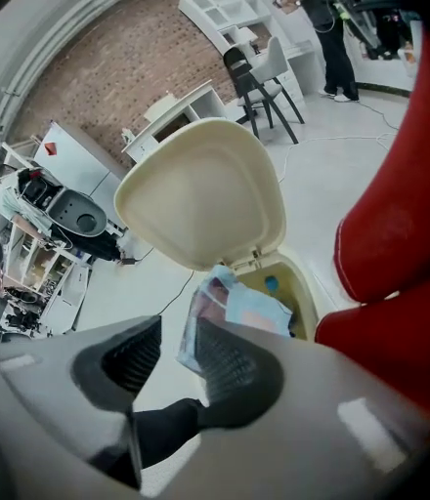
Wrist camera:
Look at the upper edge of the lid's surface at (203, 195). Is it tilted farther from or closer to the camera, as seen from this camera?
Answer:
closer
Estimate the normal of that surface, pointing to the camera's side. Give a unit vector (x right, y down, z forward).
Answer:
[0.09, 0.84, -0.53]
